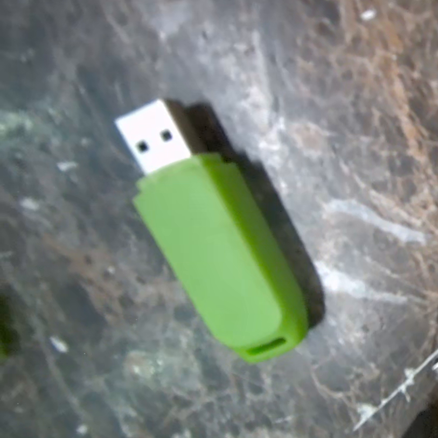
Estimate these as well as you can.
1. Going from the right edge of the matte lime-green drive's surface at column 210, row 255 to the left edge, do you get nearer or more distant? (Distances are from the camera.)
more distant
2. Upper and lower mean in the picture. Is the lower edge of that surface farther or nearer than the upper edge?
farther
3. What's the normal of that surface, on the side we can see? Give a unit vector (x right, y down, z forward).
x=-0.63, y=0.23, z=-0.75
